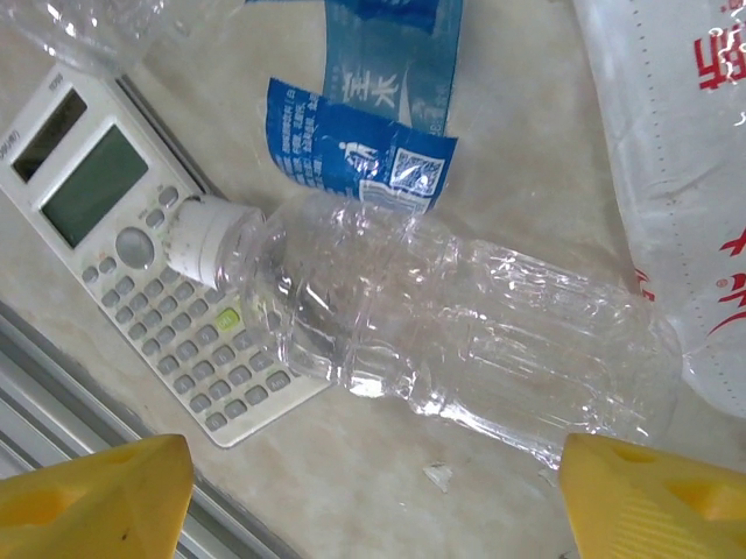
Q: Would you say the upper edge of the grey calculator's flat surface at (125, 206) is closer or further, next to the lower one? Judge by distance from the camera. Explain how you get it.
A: Normal (right, down, forward): (-0.22, 0.27, -0.94)
Result: Closer
